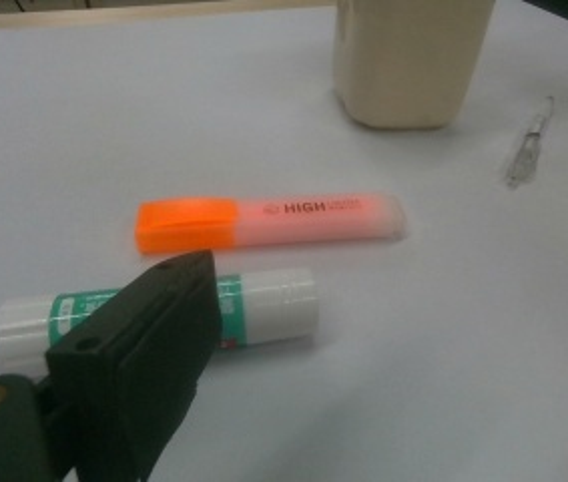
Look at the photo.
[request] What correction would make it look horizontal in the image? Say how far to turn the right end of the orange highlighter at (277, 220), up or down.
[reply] Turn it 3° down
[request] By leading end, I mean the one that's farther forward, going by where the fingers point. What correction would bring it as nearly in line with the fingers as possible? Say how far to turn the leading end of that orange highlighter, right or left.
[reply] Turn it 74° left
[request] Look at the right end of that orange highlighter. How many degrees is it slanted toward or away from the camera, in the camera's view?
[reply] 5° away
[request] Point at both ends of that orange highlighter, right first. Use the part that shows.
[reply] (404, 214) and (134, 227)
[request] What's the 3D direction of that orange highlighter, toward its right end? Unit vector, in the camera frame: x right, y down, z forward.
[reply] x=0.99, y=-0.06, z=0.09
